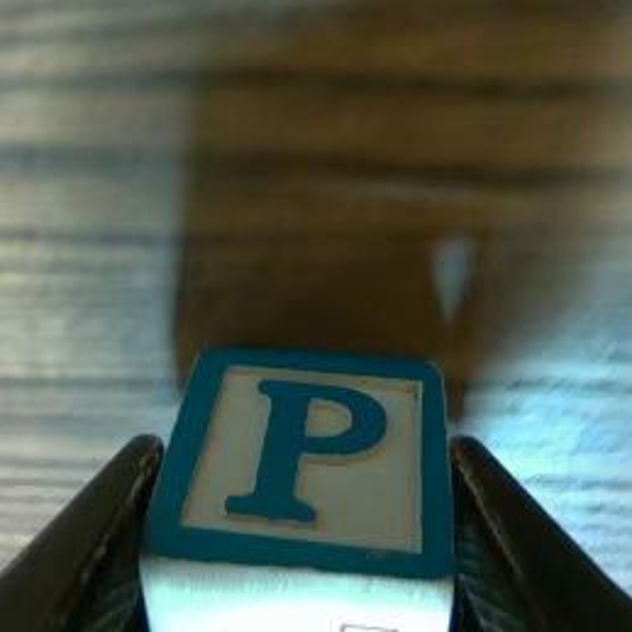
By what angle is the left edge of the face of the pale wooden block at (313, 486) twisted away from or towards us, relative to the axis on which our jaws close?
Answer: away by 1°
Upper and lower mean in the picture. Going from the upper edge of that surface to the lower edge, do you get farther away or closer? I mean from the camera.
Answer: closer
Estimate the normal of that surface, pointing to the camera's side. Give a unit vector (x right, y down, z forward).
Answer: x=0.00, y=-0.76, z=-0.65
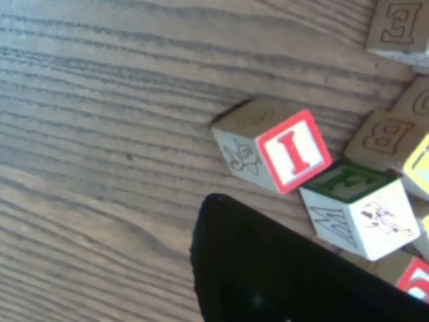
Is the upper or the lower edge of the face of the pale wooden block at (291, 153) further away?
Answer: lower
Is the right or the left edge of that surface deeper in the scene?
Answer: right
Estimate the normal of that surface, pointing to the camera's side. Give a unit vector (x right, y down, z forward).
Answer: x=0.58, y=0.22, z=-0.78
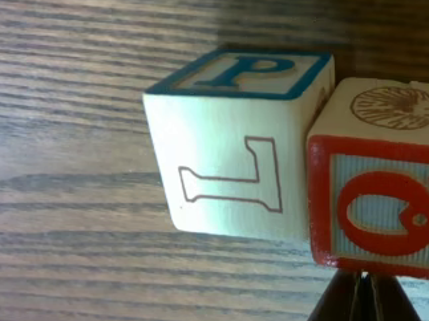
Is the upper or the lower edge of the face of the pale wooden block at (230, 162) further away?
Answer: lower
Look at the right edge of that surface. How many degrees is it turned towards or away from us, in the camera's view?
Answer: towards by 26°
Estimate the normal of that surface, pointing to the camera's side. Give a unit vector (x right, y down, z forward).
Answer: x=-0.42, y=0.46, z=-0.78
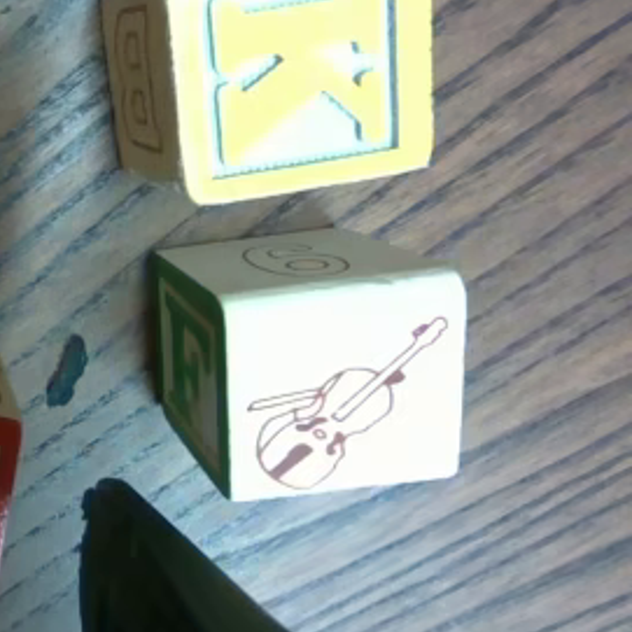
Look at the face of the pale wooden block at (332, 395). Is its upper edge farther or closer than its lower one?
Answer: closer
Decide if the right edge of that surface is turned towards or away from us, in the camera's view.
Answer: away
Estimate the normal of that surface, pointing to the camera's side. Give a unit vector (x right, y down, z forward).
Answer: x=0.45, y=0.29, z=-0.85
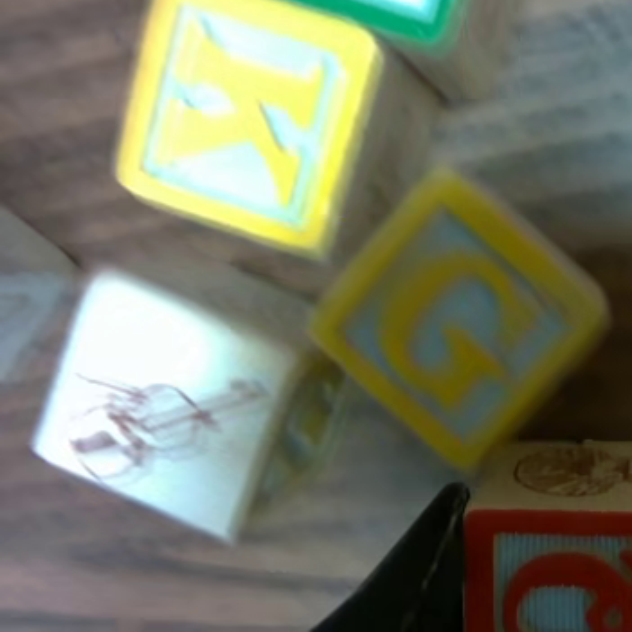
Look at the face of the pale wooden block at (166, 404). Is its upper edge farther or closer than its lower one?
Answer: closer
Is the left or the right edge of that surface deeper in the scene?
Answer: left
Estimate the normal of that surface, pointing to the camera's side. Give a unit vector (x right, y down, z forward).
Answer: x=-0.41, y=0.11, z=-0.90
